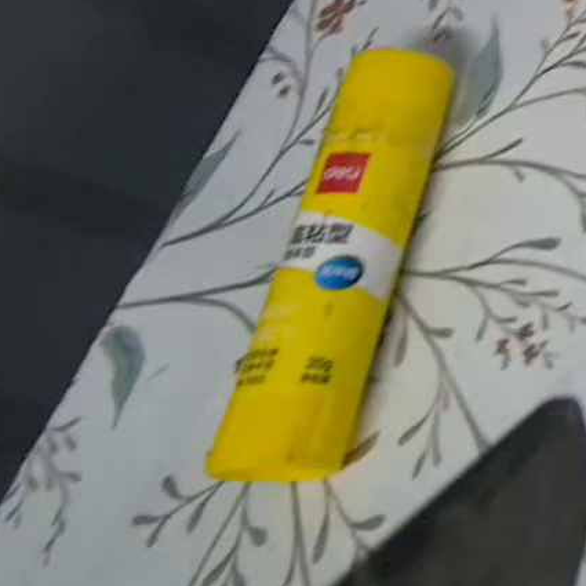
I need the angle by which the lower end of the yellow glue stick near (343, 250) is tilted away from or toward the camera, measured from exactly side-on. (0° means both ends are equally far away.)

toward by 14°

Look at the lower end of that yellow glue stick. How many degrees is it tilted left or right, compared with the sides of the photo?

left by 17°

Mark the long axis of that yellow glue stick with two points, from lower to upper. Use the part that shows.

(272, 480) and (404, 51)

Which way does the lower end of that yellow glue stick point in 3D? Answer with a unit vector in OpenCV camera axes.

[-0.19, 0.96, -0.21]

